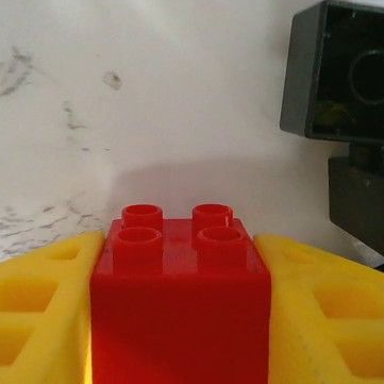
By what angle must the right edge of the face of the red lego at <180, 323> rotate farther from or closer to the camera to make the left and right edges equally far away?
Turn it closer to the camera by 1°
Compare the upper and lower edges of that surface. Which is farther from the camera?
Lower
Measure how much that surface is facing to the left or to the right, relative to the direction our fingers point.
Right by 2°
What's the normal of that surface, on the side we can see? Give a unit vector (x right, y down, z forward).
(0.04, 0.26, -0.97)
